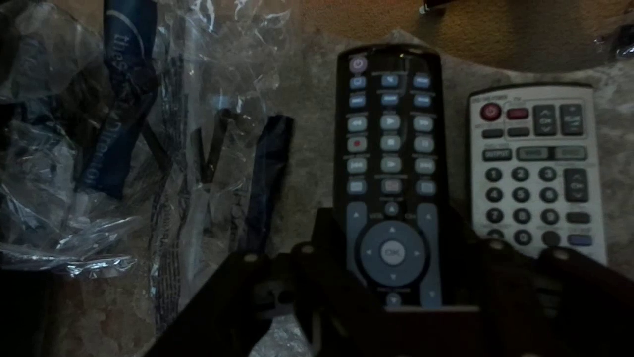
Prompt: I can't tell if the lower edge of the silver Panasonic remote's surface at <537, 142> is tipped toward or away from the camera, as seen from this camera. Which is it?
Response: Toward.

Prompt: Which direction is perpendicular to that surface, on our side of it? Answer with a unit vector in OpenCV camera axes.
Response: [-0.32, -0.20, -0.93]

